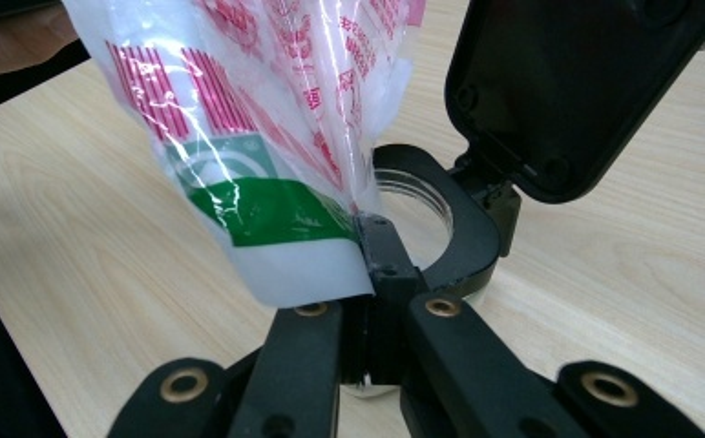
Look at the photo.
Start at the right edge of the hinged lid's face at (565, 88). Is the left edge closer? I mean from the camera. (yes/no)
no
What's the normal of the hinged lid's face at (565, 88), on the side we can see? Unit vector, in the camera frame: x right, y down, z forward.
(-0.92, 0.19, -0.35)
